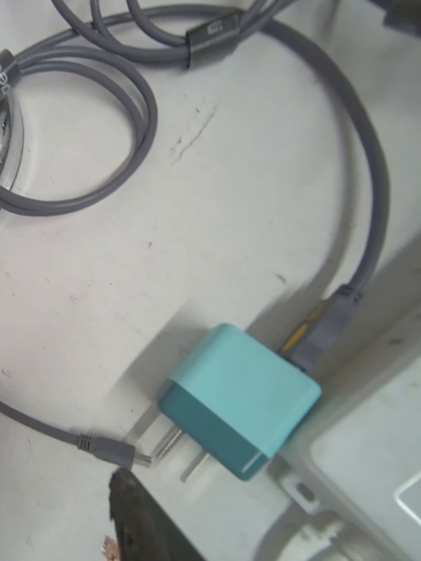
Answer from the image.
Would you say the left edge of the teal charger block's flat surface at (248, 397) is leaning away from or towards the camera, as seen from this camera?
Towards.
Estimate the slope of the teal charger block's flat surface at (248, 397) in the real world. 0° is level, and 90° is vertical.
5°.
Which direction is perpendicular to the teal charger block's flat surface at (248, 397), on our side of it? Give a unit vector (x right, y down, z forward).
[0.23, -0.28, -0.93]
